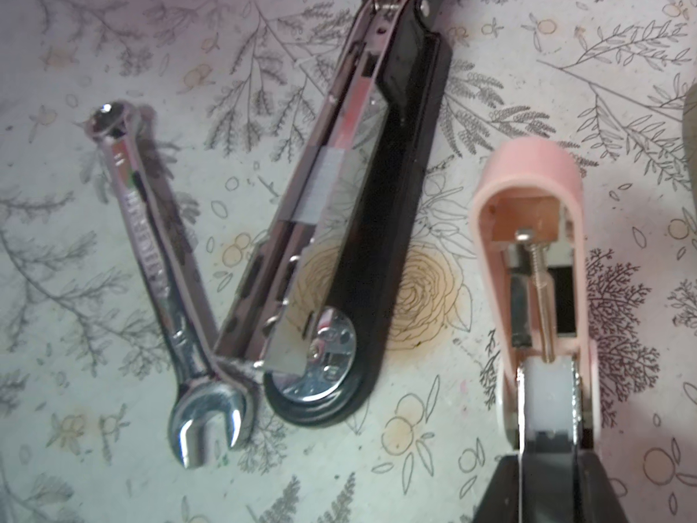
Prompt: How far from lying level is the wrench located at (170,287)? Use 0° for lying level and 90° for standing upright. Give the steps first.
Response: Ends: upper (105,101); lower (227,453)
Axis, lower to upper (right, down, forward): x=-0.39, y=-0.75, z=0.54
Up: x=-0.51, y=-0.34, z=-0.79
Result: 2 degrees

